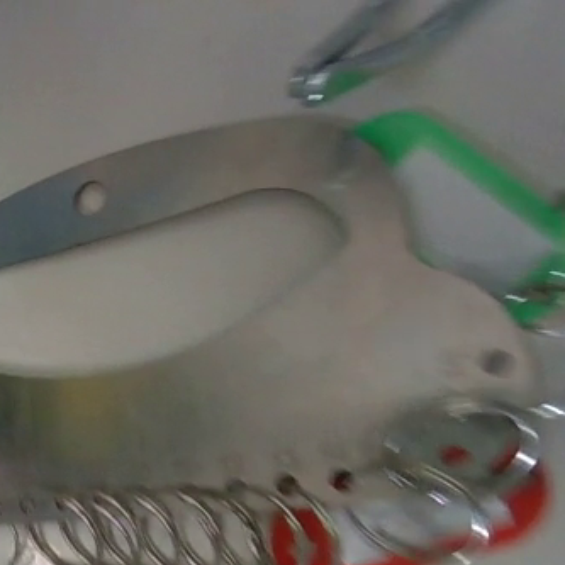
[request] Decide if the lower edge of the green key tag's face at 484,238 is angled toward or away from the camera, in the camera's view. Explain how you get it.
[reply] Normal (right, down, forward): (-0.14, -0.15, -0.98)
Result: Toward the camera.
